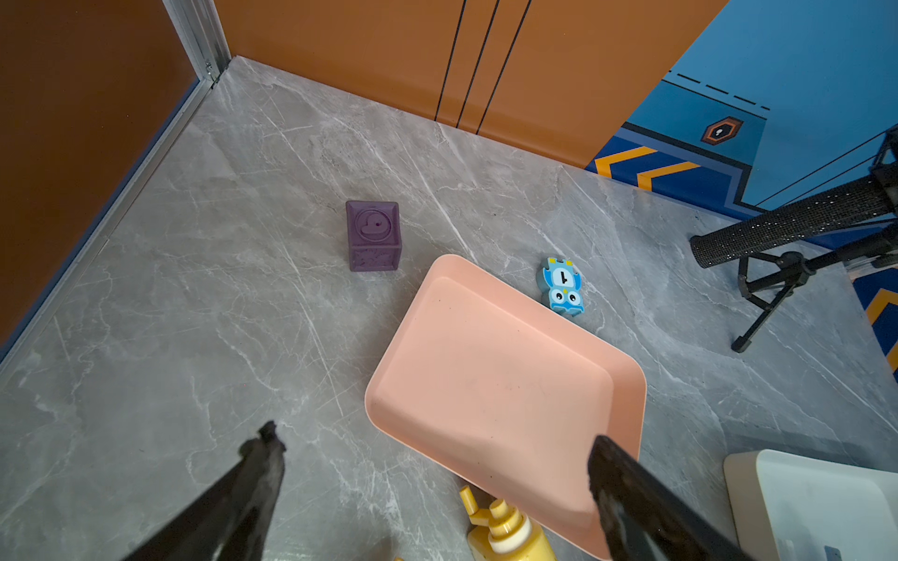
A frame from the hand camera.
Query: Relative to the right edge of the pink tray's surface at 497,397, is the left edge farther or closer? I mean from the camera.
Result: closer
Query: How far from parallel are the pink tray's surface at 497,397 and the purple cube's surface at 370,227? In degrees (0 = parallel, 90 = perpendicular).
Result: 7°
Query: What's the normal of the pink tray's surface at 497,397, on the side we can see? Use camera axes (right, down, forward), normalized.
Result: [0.25, -0.39, -0.89]
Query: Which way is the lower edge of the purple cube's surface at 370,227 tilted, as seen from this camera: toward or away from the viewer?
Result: toward the viewer
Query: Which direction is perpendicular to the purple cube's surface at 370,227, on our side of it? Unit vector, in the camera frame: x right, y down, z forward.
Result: [0.21, -0.29, -0.93]
